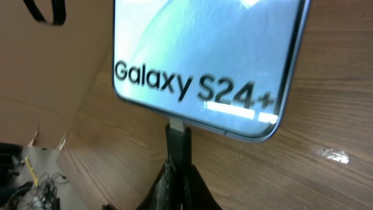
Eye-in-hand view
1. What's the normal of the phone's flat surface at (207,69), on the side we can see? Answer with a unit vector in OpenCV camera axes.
(-0.40, 0.12, -0.91)
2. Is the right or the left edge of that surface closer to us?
Right
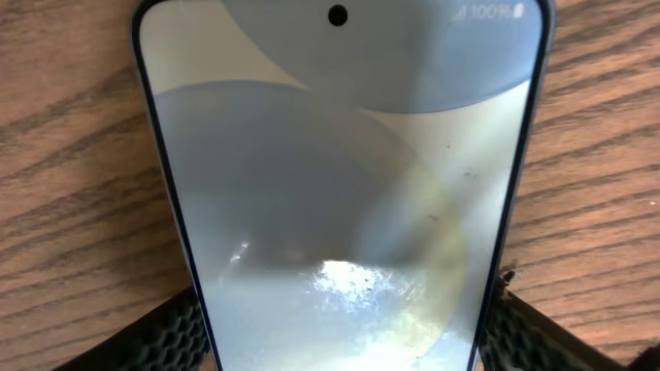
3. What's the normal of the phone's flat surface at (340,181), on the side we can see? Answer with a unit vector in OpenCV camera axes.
(-0.01, 0.45, -0.89)
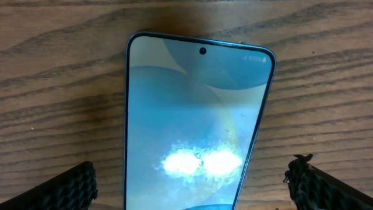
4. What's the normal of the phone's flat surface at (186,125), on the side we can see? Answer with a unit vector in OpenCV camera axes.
(-0.01, 0.35, -0.94)
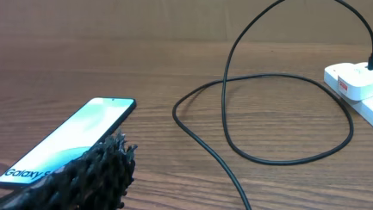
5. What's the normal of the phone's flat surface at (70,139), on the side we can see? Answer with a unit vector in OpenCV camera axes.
(-0.18, -0.81, -0.56)
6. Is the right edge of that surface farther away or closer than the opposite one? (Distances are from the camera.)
Closer
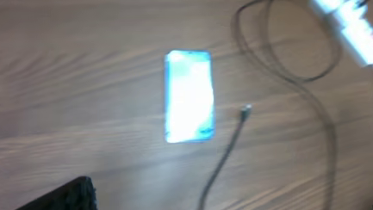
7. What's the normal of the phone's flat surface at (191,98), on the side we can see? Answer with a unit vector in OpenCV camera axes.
(0.18, -0.19, -0.96)
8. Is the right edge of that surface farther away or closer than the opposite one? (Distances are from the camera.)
Farther away
